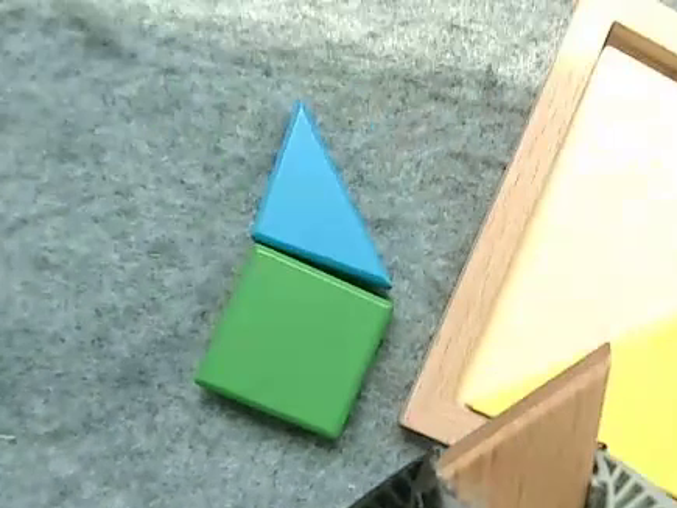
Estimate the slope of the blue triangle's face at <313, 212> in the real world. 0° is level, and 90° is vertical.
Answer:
5°
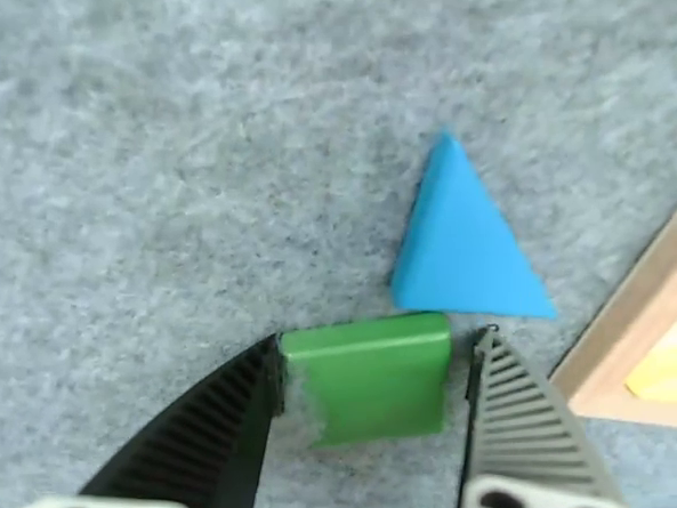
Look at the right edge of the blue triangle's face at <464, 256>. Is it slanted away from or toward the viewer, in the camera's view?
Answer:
away
